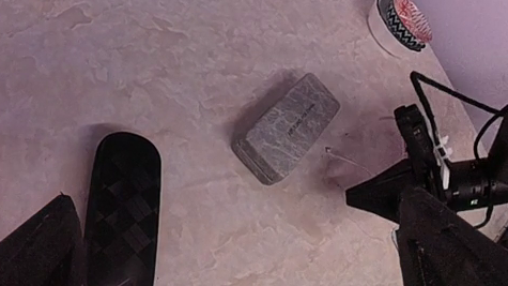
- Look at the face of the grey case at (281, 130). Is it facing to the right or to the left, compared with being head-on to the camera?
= To the right.
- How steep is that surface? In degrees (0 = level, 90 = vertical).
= 1°.
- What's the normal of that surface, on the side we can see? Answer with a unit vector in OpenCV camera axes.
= x=0.51, y=-0.38, z=-0.77
